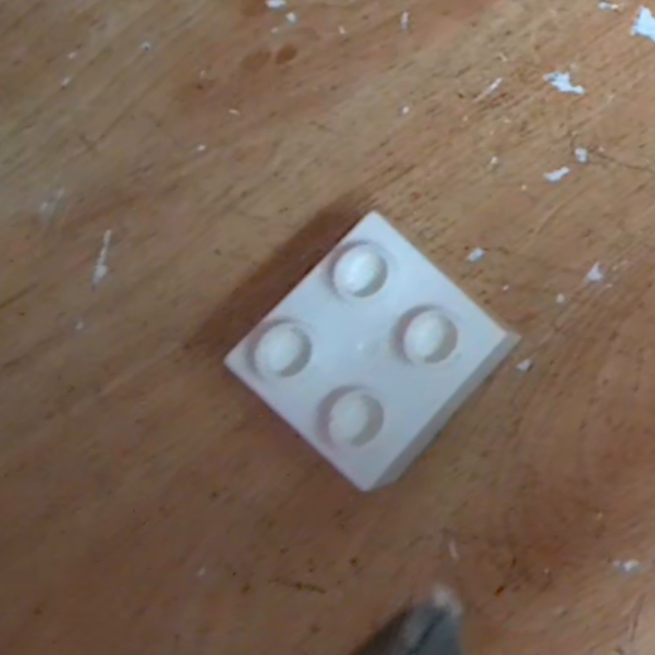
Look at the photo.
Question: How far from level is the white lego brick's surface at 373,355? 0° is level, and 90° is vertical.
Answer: 1°

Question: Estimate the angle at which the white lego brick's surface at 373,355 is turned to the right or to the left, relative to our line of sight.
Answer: left by 14°

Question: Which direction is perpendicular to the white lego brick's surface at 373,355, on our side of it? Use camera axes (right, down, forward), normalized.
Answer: x=-0.27, y=-0.06, z=-0.96

